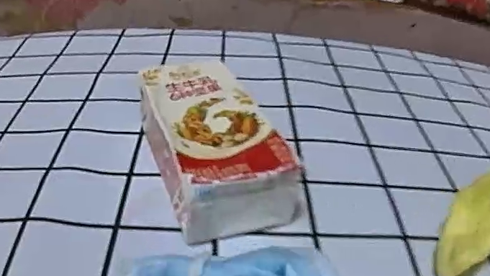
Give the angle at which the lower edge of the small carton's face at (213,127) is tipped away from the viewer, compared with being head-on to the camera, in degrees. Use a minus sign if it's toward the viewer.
-55

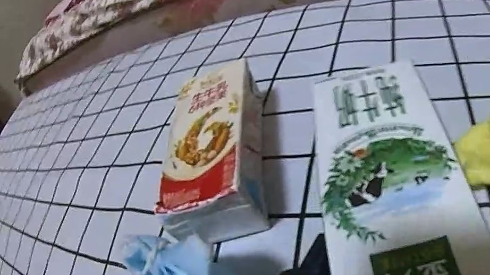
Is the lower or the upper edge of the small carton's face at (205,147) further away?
Upper

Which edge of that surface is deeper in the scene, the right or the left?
Left

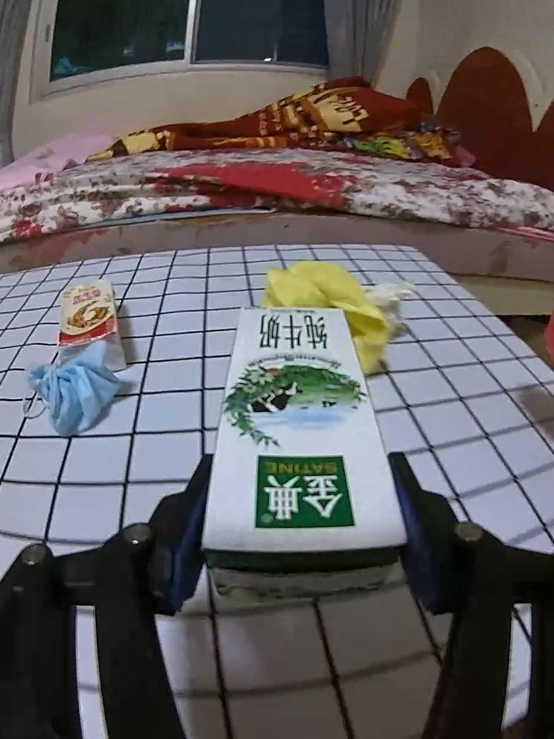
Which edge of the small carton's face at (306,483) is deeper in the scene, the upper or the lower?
Upper

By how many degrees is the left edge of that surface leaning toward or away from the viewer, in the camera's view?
5° toward

